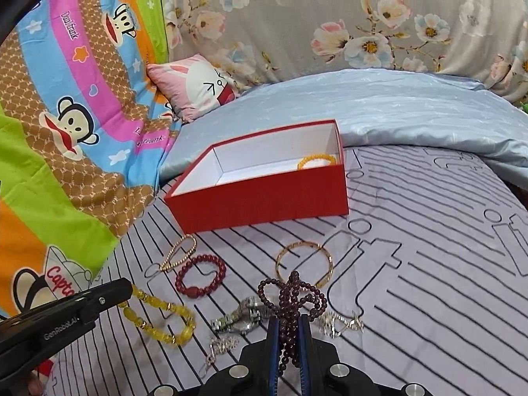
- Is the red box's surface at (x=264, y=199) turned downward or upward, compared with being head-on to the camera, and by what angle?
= down by 37 degrees
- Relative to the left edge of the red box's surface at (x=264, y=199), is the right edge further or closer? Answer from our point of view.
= closer
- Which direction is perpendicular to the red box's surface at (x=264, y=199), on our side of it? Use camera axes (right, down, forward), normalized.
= (-0.18, 0.58, -0.79)
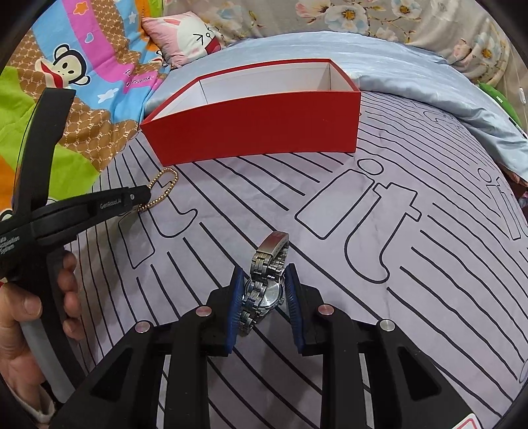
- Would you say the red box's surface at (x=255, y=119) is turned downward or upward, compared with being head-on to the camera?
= down
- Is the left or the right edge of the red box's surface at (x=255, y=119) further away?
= left
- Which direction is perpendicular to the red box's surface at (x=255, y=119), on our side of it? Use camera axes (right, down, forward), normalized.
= (-0.12, 0.82, -0.56)
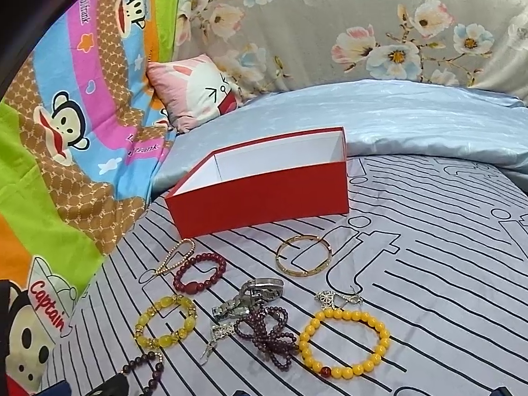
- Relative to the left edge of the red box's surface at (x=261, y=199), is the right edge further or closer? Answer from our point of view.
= closer
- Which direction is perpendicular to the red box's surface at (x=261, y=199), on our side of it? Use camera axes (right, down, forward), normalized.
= (-0.18, 0.47, -0.86)
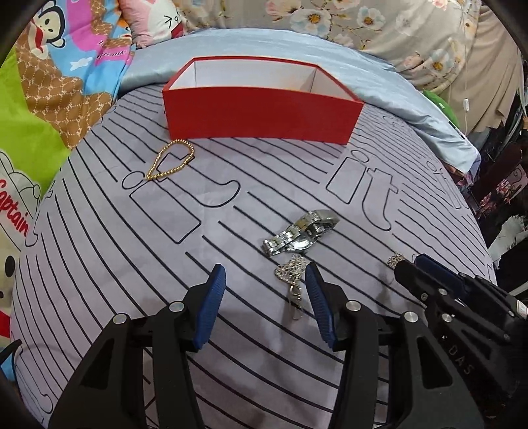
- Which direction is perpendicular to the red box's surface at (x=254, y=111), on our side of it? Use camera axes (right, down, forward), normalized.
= (0.10, 0.84, -0.53)
